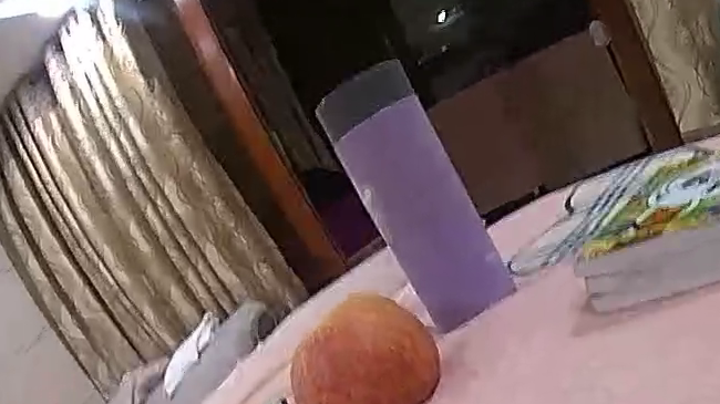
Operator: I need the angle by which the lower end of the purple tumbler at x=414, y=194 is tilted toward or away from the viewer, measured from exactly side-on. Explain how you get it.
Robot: Ends: lower x=478, y=315; upper x=355, y=75
Axis, upper to lower (right, down, forward): x=0.51, y=0.86, z=0.05
Result: 5 deg away
